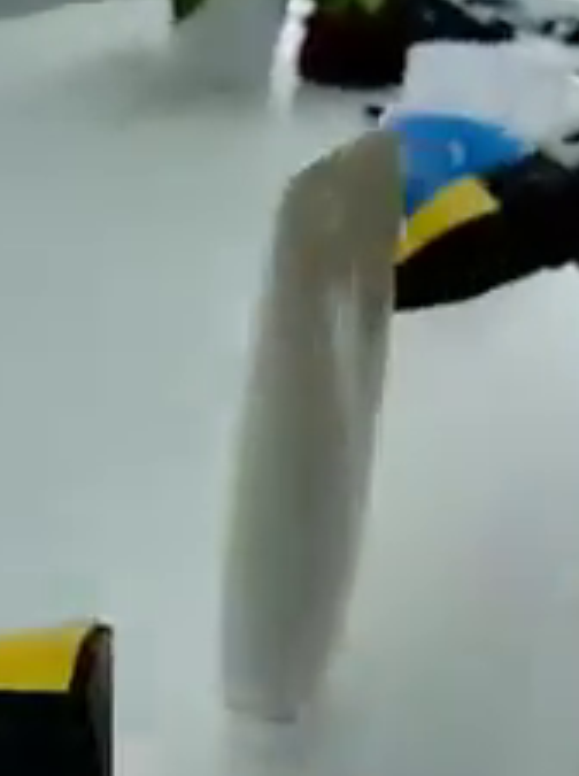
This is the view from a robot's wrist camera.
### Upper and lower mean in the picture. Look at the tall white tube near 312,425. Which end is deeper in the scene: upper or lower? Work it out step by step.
Ends: upper 362,130; lower 265,717
Axis, lower to upper (right, down, forward): [0.11, -0.81, -0.58]
Result: The lower end

